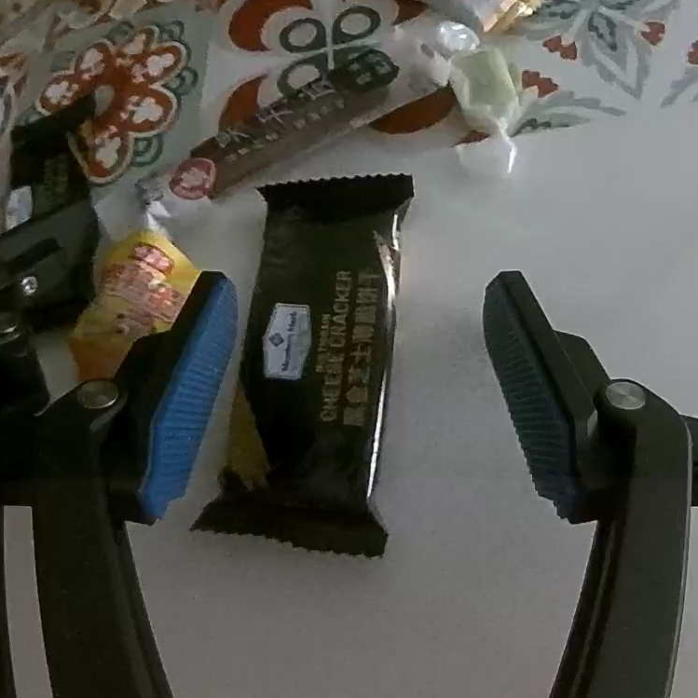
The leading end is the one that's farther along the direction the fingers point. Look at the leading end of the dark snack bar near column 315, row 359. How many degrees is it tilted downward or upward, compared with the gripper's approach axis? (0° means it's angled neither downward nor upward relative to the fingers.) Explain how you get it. Ends: upper column 335, row 166; lower column 298, row 549
Axis, lower to upper (right, down, forward): [0.07, -0.95, 0.29]
Fingers: [0.02, -0.60, 0.80]
Result: up by 36°
